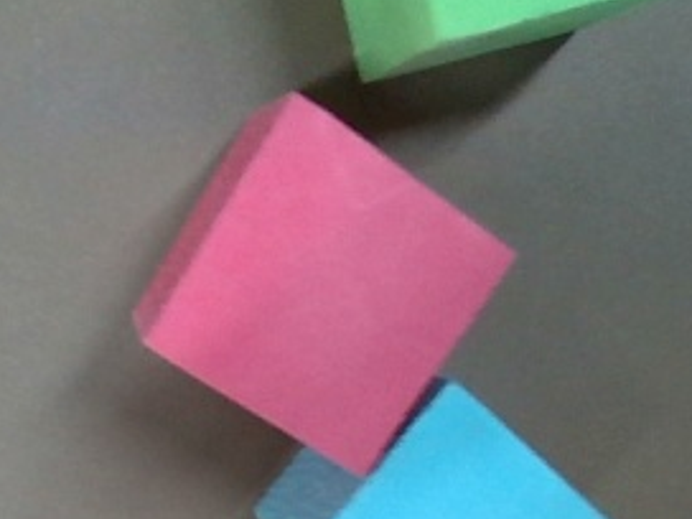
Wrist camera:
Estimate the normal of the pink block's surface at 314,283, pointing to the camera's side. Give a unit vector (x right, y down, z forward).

x=0.23, y=0.03, z=-0.97

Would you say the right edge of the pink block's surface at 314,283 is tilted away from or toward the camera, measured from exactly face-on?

Away.

